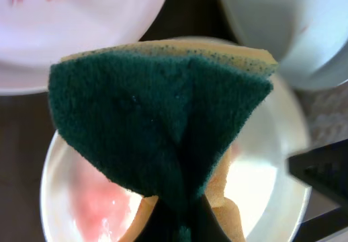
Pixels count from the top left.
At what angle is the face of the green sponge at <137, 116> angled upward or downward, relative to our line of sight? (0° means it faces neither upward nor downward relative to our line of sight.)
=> Downward by 12°.
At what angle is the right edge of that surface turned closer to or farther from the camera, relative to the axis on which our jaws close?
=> Farther from the camera by 1°.
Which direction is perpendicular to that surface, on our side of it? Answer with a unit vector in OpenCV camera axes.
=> [-0.04, 0.23, -0.97]
